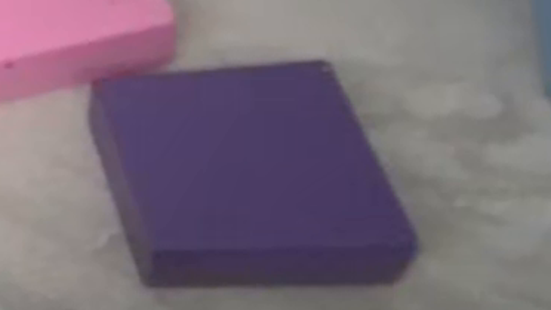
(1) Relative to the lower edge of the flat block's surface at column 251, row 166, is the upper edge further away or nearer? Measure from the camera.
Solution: Further away.
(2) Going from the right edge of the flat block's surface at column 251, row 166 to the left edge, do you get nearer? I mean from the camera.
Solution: Yes.
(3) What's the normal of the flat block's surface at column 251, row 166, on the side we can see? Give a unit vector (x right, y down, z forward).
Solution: x=0.15, y=-0.46, z=-0.87
